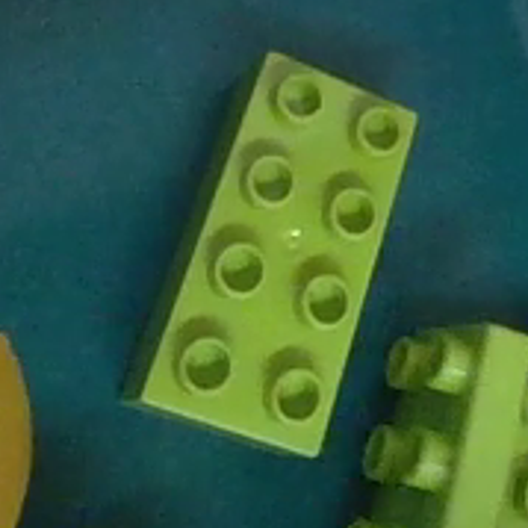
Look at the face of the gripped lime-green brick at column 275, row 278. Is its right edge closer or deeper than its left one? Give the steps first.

Normal (right, down, forward): [0.28, -0.08, -0.96]
Result: Deeper

